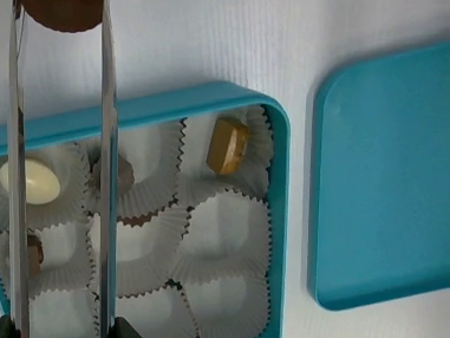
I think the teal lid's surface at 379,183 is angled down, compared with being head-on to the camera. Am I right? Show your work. Normal (right, down, forward): (0.34, 0.29, -0.89)
Result: Yes
